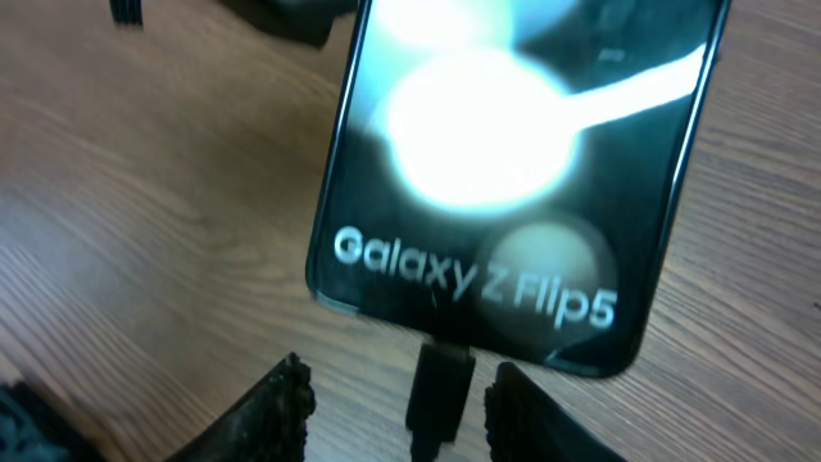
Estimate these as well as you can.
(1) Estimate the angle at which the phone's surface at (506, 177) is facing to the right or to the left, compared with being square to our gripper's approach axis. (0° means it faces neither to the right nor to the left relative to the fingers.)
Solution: To the left by 10°.
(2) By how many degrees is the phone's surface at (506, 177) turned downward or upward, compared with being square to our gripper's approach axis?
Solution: Upward by 23°.
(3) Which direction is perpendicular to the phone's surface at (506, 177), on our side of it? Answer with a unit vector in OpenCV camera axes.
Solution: x=-0.16, y=0.03, z=-0.99
